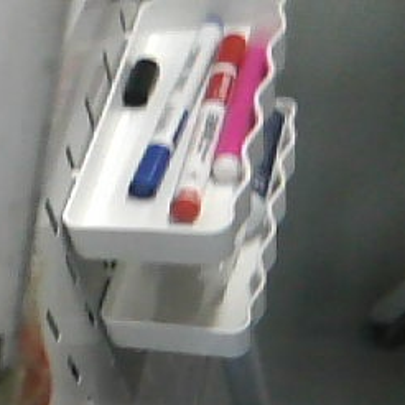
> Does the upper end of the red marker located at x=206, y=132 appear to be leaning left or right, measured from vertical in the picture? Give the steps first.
Ends: upper x=234, y=34; lower x=181, y=222
Result: right
